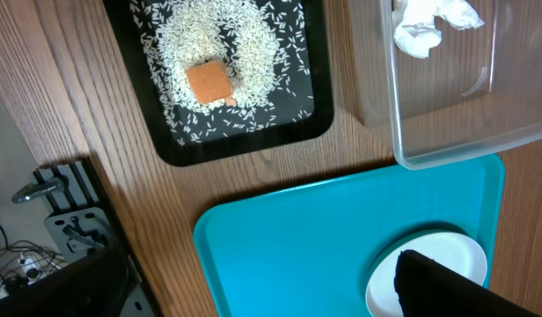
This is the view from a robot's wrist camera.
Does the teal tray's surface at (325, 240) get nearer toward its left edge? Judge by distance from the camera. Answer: yep
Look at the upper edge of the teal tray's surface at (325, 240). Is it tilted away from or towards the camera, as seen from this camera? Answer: towards
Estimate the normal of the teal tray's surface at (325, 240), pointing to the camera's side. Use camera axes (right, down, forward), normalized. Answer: x=0.13, y=0.35, z=-0.93
